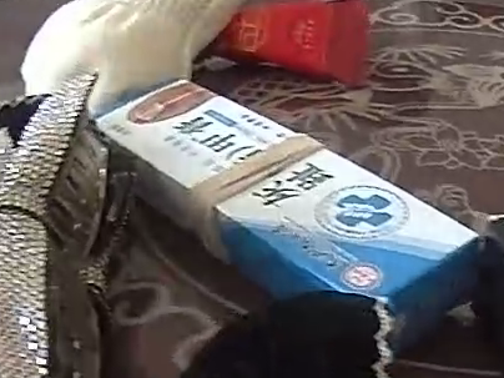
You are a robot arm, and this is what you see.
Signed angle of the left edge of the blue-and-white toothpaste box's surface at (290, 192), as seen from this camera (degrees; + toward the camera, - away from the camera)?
-9
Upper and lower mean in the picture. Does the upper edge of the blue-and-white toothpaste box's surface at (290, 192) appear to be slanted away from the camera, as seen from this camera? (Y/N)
Y
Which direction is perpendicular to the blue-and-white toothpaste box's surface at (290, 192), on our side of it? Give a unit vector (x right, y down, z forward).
(-0.12, -0.82, -0.56)
